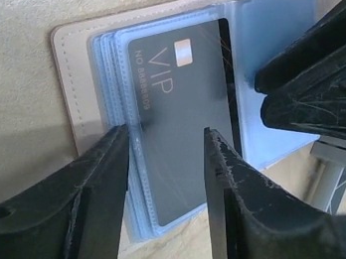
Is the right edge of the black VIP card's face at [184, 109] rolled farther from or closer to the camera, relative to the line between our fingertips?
Farther.

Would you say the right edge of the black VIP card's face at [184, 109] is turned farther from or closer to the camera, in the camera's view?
Farther.

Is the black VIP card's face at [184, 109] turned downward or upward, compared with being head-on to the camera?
Down.

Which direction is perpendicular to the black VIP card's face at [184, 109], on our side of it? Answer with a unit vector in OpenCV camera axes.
(0.57, 0.22, -0.79)

